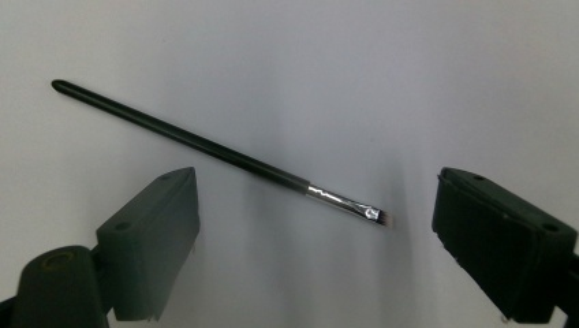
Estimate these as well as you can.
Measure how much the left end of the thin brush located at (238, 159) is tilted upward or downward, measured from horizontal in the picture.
23 degrees upward
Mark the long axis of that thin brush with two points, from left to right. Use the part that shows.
(53, 81) and (392, 223)
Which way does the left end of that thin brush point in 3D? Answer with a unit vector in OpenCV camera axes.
x=-0.92, y=-0.39, z=0.00
